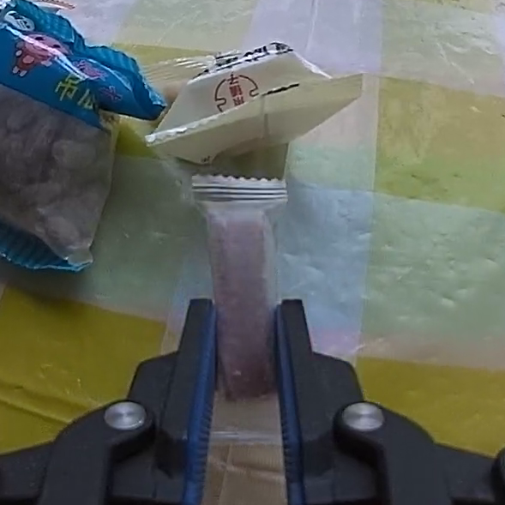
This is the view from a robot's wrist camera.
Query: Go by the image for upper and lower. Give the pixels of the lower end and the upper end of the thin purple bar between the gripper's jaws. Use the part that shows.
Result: <250, 399> and <238, 172>
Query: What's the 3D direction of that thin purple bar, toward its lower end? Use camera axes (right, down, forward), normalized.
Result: x=0.06, y=0.97, z=-0.22
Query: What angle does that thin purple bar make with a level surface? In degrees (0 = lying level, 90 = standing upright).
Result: 12 degrees
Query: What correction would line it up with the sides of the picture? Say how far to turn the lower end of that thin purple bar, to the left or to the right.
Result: Turn it 3 degrees left
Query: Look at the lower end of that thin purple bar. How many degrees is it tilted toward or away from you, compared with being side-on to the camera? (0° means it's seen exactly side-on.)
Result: 10 degrees toward
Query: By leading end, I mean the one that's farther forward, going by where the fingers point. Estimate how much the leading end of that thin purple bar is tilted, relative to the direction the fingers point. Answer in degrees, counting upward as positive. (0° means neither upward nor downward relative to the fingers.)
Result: 55
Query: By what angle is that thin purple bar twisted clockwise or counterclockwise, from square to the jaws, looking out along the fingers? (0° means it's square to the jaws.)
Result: 4 degrees CCW
